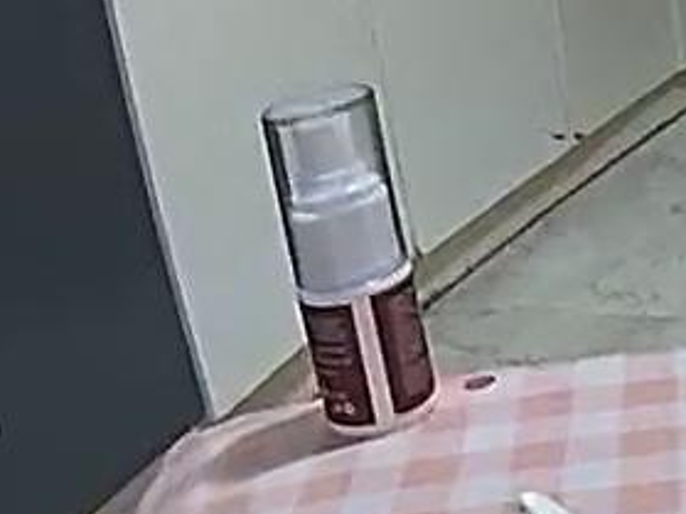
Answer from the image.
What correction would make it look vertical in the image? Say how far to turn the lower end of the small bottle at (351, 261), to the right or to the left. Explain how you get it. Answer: Ends: lower (391, 427); upper (315, 95)
Result: turn it left by 13°
